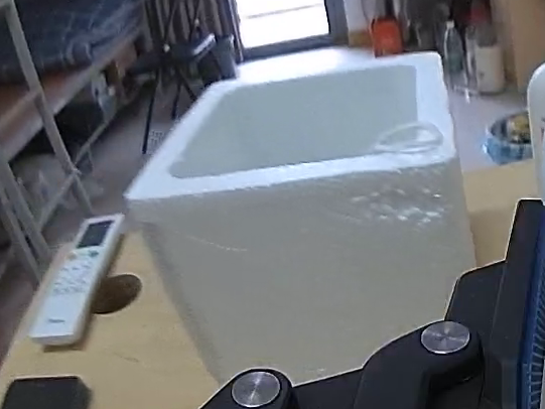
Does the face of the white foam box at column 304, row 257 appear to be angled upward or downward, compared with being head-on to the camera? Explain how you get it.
Normal (right, down, forward): (-0.18, 0.50, -0.85)
Result: down
